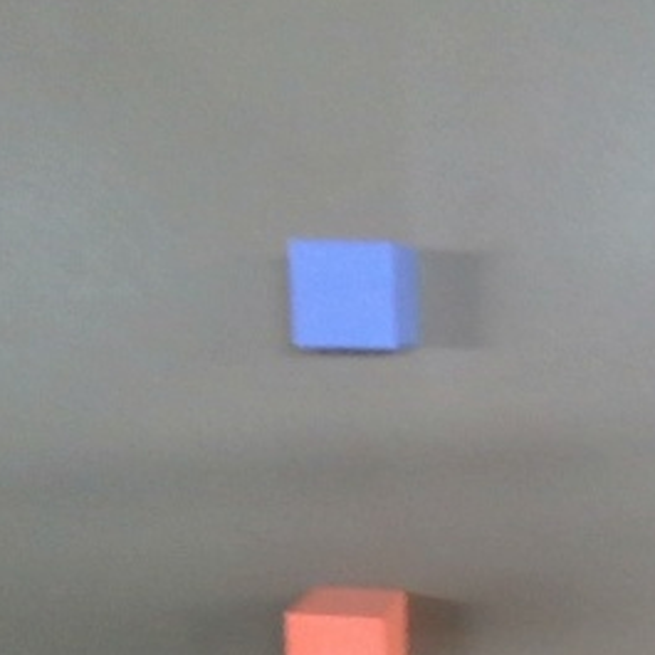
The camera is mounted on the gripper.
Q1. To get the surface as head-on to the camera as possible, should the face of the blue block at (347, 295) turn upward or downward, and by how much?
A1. Turn it upward by 3°

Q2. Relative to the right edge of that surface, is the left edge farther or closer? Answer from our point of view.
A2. Farther

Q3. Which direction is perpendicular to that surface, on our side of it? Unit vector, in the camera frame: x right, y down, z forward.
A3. x=-0.38, y=0.08, z=-0.92

